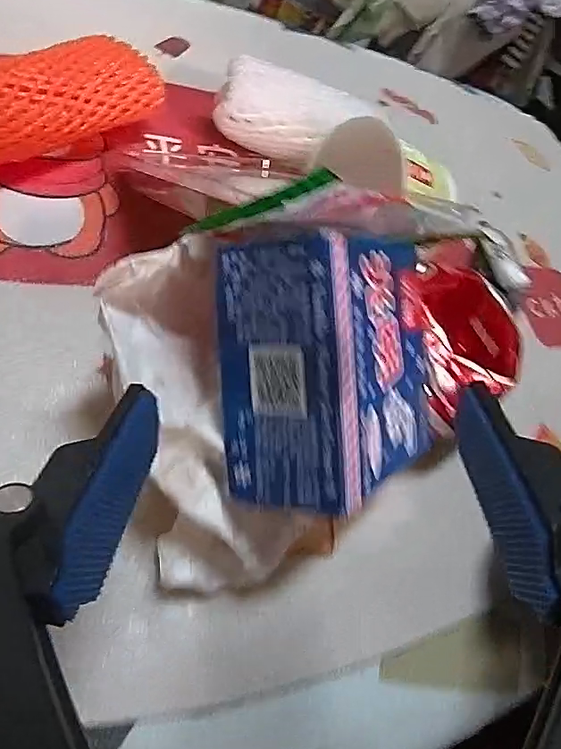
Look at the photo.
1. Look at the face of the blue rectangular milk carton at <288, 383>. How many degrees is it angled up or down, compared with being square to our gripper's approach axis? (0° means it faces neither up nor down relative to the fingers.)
18° up
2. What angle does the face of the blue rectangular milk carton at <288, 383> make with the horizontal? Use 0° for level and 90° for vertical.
66°
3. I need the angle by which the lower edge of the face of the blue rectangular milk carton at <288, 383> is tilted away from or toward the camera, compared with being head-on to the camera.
11° away from the camera
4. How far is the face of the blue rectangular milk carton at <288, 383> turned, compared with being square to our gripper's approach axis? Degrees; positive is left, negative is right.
28
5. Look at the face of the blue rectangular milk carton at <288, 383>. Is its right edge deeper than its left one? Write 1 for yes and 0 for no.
0
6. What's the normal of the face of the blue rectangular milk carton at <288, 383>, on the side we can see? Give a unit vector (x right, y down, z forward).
(-0.47, 0.16, -0.87)
